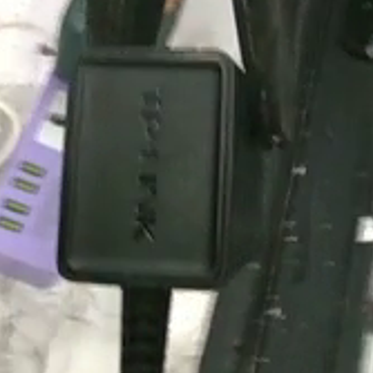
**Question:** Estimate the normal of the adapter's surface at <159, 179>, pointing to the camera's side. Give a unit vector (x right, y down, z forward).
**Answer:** x=-0.13, y=0.00, z=-0.99

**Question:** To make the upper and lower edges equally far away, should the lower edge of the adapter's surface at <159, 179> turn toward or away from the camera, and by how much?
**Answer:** turn it away from the camera by 1 deg

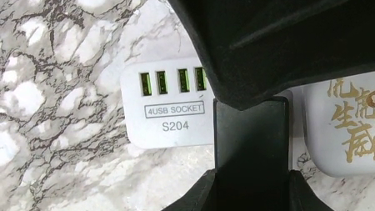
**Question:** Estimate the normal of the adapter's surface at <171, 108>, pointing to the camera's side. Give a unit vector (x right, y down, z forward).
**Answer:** x=-0.33, y=0.02, z=-0.94

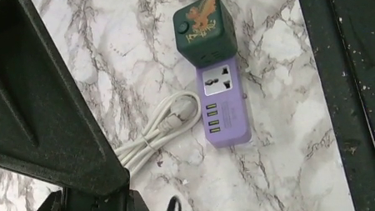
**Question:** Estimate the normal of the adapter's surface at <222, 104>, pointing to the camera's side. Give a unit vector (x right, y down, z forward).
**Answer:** x=-0.32, y=-0.32, z=-0.89

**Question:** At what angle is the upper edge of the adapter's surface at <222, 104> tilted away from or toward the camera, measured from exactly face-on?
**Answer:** away by 20 deg

